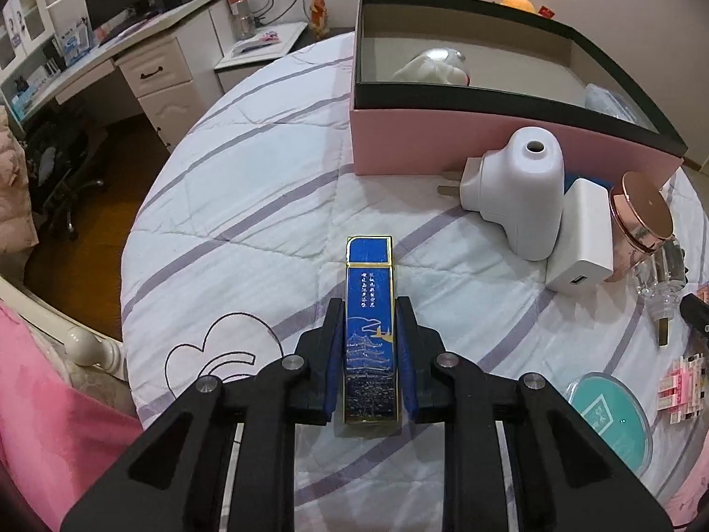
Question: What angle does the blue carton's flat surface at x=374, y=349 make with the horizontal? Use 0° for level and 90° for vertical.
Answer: 3°

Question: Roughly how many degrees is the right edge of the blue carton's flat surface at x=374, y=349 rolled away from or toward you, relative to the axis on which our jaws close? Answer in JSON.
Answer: {"direction": "toward", "degrees": 1}

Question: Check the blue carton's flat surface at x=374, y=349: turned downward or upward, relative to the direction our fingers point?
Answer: up

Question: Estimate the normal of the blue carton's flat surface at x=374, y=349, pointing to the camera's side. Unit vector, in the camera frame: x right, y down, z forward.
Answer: [-0.03, -0.37, -0.93]

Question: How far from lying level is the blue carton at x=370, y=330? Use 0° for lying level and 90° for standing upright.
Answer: 2°

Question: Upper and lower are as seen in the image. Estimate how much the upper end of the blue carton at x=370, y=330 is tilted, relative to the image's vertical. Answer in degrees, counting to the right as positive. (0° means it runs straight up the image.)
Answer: -2

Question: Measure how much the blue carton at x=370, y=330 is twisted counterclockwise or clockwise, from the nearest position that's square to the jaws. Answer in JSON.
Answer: {"direction": "CCW", "degrees": 3}

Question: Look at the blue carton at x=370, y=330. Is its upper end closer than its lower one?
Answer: nope

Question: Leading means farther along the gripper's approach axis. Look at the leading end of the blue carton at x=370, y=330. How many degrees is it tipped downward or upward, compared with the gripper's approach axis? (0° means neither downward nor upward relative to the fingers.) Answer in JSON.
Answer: {"direction": "up", "degrees": 46}

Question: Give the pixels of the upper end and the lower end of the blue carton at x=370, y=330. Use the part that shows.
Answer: x=366, y=236 and x=373, y=422

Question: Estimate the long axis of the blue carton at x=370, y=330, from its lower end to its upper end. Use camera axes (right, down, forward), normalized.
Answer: [-0.02, -0.93, 0.38]

